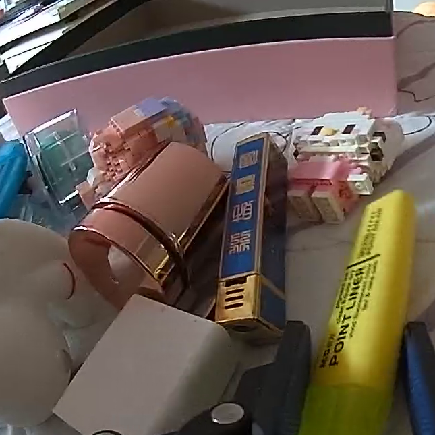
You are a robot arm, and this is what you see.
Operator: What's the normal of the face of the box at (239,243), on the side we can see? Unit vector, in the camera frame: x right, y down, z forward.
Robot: [-0.47, -0.57, -0.67]
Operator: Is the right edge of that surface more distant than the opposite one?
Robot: No
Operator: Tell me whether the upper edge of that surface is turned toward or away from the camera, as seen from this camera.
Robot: Away from the camera
